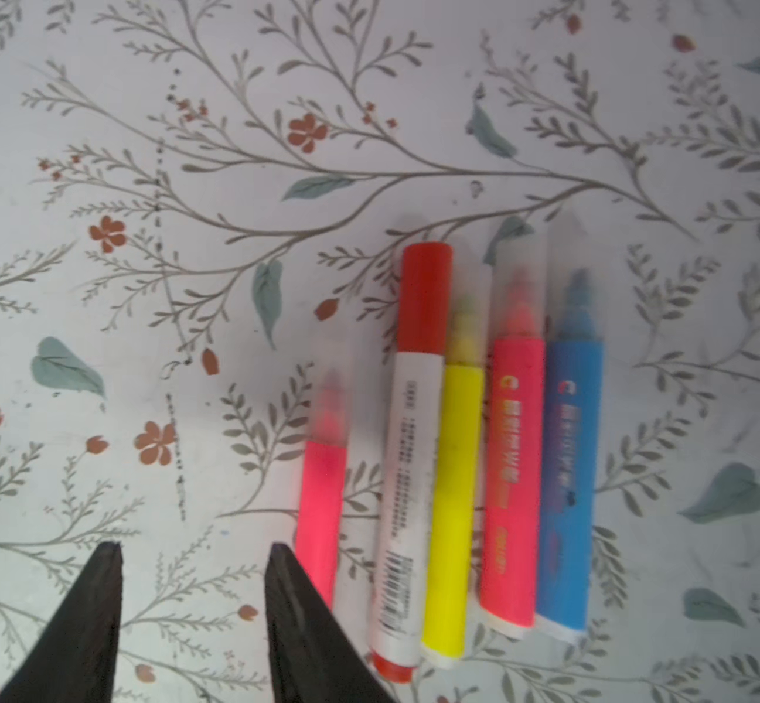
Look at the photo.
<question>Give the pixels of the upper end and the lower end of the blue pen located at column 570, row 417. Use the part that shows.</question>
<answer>column 579, row 211 and column 562, row 640</answer>
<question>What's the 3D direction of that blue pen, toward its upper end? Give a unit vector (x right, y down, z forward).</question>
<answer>[0.10, -0.98, 0.16]</answer>
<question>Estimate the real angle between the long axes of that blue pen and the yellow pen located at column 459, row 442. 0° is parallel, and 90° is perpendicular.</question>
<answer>2°.</answer>
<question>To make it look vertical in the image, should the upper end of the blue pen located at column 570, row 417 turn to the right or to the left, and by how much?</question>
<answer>Turn it left by 2°.</answer>
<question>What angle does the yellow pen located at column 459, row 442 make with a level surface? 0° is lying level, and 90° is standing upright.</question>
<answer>2°.</answer>
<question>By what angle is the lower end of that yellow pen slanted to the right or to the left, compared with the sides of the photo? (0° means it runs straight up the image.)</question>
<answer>Left by 4°.</answer>
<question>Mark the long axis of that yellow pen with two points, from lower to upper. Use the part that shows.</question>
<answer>column 442, row 669 and column 473, row 242</answer>
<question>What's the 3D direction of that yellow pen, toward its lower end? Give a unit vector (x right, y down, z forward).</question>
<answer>[-0.09, 0.99, -0.13]</answer>
